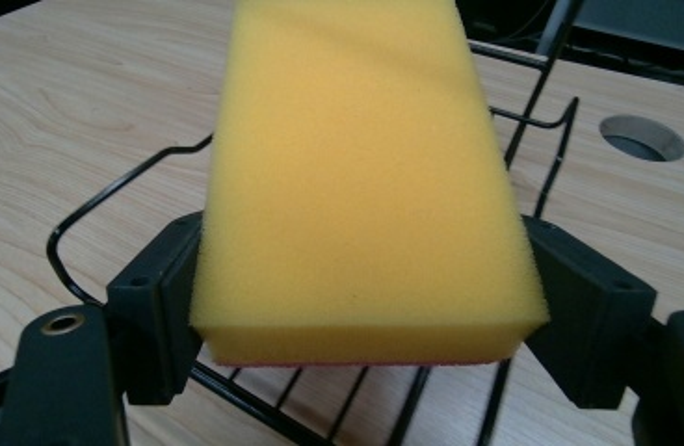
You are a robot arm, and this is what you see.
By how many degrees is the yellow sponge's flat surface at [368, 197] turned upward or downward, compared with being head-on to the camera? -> 31 degrees up
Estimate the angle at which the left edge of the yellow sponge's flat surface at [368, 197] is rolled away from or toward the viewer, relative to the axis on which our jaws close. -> 1 degree toward
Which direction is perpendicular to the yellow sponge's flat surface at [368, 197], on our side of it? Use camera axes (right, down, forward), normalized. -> [0.06, -0.46, -0.89]
